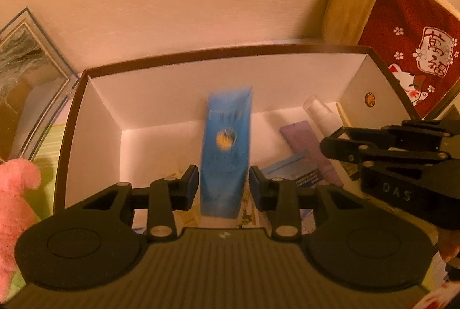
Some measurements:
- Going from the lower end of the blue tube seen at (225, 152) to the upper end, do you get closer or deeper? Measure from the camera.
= deeper
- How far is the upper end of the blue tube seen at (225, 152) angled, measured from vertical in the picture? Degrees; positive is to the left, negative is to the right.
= -5
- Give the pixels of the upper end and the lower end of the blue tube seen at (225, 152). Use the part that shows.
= (230, 86) and (219, 218)
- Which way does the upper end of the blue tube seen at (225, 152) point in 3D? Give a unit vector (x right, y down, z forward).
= (0.06, -0.90, 0.43)
